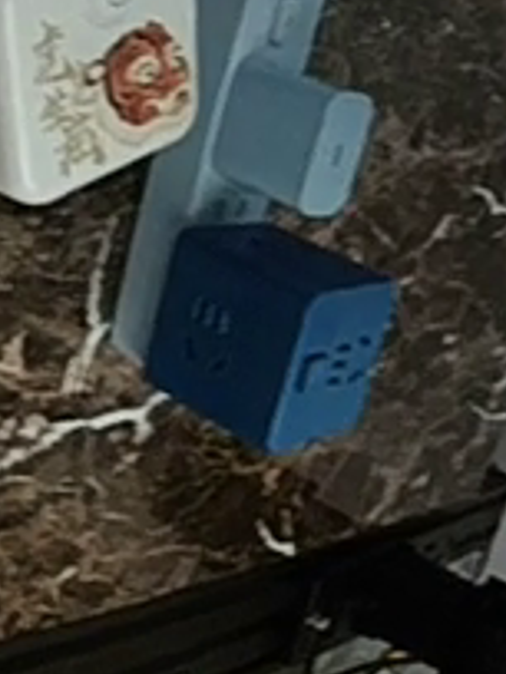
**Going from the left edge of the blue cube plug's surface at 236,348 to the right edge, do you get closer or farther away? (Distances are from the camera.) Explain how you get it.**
Normal (right, down, forward): [-0.64, 0.07, -0.77]
Result: Closer

